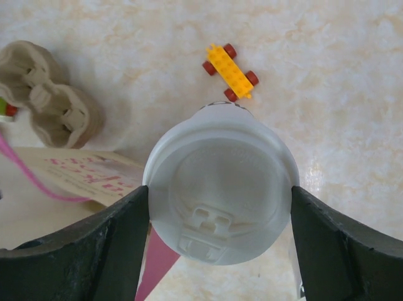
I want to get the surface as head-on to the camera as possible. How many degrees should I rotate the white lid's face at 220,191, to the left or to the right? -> Turn it 3° to the right.
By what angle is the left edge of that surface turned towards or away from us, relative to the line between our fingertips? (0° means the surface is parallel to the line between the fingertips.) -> 1° away from us.
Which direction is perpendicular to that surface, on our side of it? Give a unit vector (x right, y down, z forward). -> [-0.11, 0.07, -0.99]
